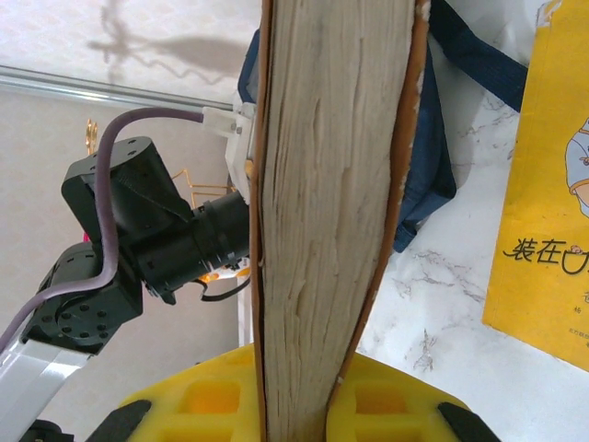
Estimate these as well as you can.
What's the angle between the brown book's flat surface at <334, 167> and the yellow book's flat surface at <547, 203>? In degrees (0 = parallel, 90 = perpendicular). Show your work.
Normal (right, down, forward): [0.10, 0.20, -0.97]
Other normal: [-0.90, -0.03, -0.42]
Result: 72 deg

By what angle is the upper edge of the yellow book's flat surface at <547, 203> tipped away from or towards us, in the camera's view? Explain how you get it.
Normal (right, down, forward): [-0.90, -0.03, -0.42]
Result: 4 deg away from us

